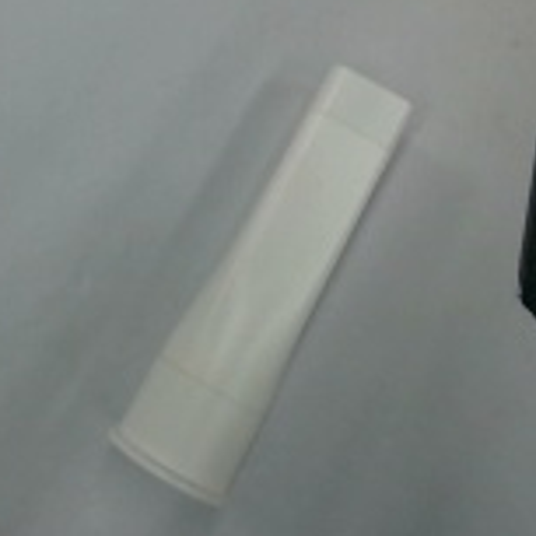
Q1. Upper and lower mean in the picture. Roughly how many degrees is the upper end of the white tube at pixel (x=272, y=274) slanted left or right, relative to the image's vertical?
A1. 28 degrees right.

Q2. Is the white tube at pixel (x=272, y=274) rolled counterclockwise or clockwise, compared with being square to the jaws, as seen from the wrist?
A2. Clockwise.

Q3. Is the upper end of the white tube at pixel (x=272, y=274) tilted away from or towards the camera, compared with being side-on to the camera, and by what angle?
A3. 6 degrees away from the camera.

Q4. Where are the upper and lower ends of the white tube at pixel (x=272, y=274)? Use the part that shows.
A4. (x=372, y=82) and (x=163, y=480)

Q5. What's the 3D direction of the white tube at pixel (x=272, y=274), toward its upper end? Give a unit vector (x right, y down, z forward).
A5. x=0.47, y=-0.88, z=0.11

